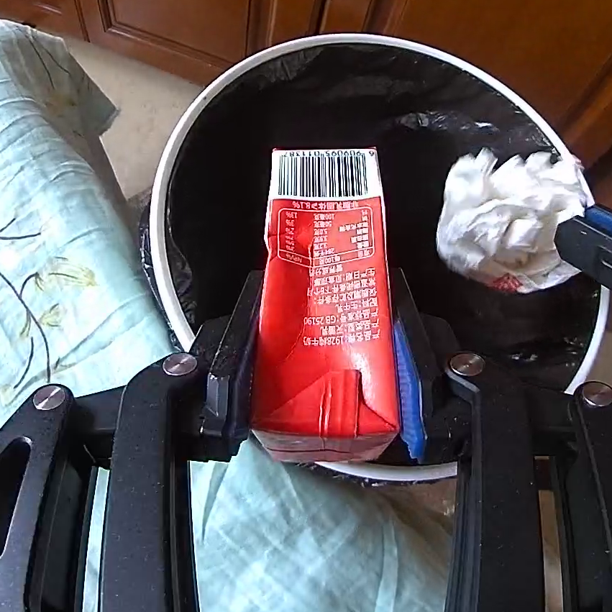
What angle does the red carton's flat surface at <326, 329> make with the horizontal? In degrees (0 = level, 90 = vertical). 18 degrees
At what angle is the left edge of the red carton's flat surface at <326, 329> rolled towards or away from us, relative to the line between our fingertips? 3 degrees away from us
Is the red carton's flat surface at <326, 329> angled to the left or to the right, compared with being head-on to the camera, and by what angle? 1 degree to the left
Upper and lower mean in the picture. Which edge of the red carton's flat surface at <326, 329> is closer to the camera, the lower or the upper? The lower edge
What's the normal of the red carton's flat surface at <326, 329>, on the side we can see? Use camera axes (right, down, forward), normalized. [-0.06, -0.46, -0.89]
